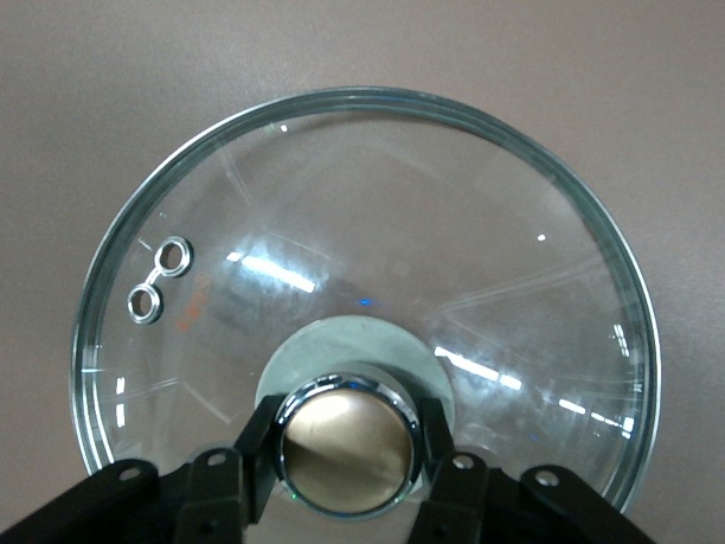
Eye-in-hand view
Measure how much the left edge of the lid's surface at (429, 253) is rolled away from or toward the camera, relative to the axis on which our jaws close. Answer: away by 6°
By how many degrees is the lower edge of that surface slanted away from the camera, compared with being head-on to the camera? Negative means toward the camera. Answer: 4
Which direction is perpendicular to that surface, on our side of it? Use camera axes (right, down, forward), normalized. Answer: x=-0.14, y=0.10, z=-0.98
